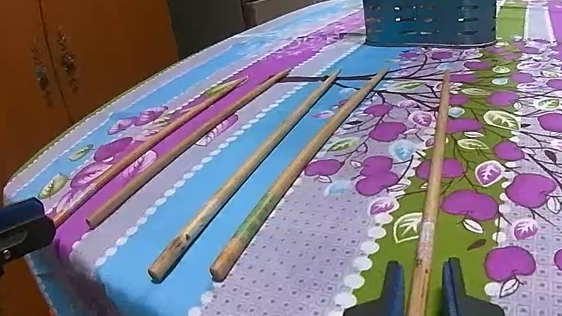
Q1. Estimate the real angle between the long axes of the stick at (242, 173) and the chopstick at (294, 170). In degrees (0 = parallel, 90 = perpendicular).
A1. 3°

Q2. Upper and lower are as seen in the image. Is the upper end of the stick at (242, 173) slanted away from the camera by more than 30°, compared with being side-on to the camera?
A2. yep

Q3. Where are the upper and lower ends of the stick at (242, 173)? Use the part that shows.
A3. (341, 73) and (153, 280)

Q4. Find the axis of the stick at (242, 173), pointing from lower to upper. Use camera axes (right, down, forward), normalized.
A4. x=0.45, y=-0.51, z=0.73

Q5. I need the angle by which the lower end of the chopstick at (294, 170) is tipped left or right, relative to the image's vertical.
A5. 40° left

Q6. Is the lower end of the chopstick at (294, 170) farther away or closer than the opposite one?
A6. closer

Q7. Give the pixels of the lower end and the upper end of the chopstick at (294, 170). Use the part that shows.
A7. (211, 278) and (385, 67)

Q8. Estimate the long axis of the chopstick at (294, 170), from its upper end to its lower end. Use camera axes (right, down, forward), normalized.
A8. x=-0.49, y=0.53, z=-0.69

